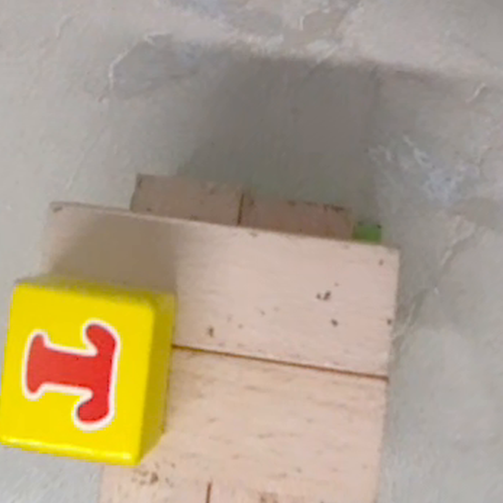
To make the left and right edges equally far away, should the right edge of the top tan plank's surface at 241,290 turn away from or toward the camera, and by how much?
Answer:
turn it 8 degrees away from the camera
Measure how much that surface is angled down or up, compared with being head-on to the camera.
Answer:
4 degrees down
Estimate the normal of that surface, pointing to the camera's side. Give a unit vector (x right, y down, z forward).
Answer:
[-0.13, 0.03, -0.99]
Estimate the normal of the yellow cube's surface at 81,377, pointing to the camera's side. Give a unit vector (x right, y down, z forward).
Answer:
[-0.14, 0.04, -0.99]
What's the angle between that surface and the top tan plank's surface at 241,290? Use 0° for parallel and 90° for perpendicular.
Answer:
1 degree
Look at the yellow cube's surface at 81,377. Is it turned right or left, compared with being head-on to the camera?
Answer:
left
